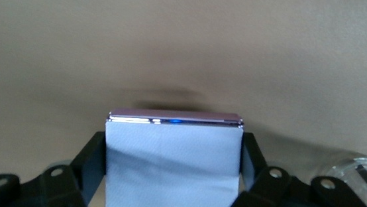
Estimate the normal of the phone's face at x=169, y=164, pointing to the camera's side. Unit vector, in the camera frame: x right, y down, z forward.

x=-0.02, y=0.30, z=-0.95

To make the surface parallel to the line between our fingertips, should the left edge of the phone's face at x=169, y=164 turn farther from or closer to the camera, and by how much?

turn it farther from the camera by 1°

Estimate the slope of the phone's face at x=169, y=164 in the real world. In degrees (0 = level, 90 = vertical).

5°

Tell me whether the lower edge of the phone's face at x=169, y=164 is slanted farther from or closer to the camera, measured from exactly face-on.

farther

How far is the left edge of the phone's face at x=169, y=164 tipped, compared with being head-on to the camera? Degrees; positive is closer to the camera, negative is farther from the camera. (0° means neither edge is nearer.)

-4

